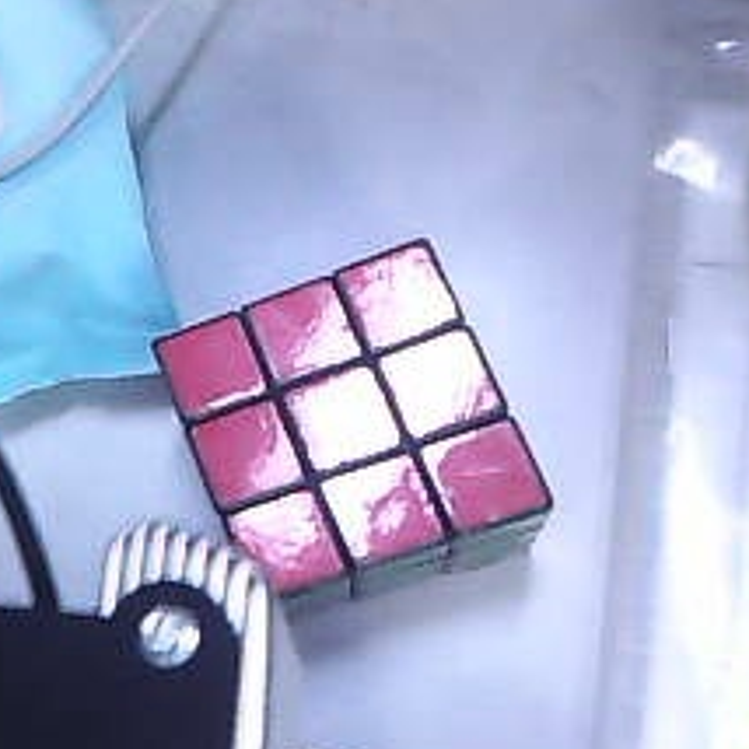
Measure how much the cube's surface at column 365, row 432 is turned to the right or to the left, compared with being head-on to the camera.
1 deg right
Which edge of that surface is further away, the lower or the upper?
upper
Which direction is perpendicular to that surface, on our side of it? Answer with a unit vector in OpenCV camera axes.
x=0.02, y=-0.22, z=-0.98
